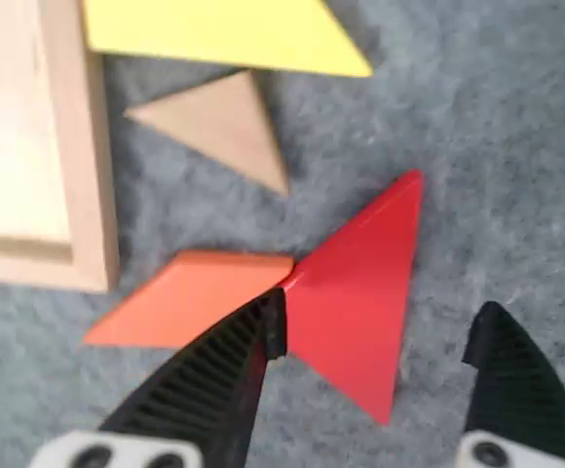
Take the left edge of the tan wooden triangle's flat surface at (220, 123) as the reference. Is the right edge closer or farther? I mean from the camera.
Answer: closer
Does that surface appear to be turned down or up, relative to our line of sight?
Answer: down
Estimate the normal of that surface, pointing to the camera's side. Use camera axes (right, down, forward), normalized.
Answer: (-0.10, 0.41, -0.91)
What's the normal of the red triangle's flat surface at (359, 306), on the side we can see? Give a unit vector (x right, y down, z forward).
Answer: (-0.09, 0.47, -0.88)
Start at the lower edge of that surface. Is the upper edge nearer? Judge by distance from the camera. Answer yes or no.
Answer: yes
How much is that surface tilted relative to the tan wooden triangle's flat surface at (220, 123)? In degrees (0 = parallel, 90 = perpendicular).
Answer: 4 degrees
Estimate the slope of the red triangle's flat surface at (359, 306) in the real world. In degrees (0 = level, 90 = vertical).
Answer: 3 degrees
